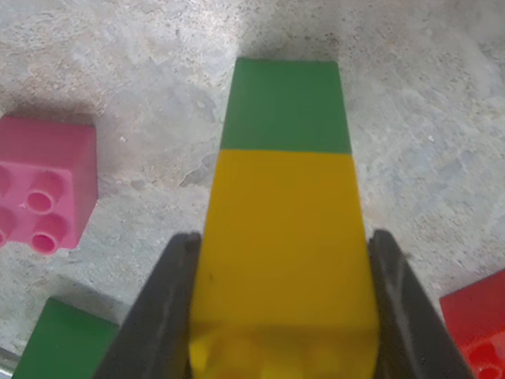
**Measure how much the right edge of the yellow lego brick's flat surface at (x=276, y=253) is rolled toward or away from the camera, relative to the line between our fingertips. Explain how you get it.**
Normal (right, down, forward): [0.04, -0.70, -0.72]
Line between the fingertips: [1.00, 0.02, -0.05]
Result: Away from the camera by 4 degrees

